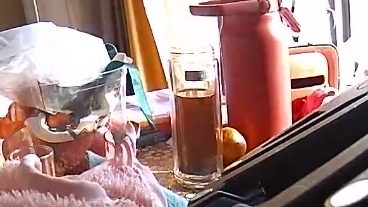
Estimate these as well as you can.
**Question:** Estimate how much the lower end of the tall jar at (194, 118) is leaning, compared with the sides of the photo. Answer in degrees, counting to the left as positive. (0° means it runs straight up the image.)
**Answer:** -3

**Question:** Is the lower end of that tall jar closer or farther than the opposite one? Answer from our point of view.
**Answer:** Farther.

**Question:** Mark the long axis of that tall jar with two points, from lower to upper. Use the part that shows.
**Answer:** (197, 188) and (189, 47)

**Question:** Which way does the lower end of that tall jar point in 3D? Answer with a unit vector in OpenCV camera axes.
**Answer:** x=0.05, y=0.95, z=0.32

